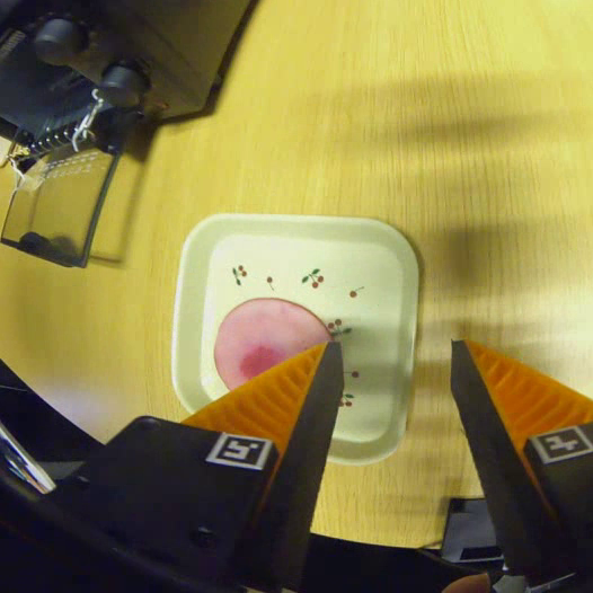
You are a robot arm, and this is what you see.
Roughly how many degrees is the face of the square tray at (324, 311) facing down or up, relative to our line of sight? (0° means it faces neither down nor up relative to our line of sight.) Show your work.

Normal (right, down, forward): [-0.47, 0.02, -0.88]
Result: 4° down

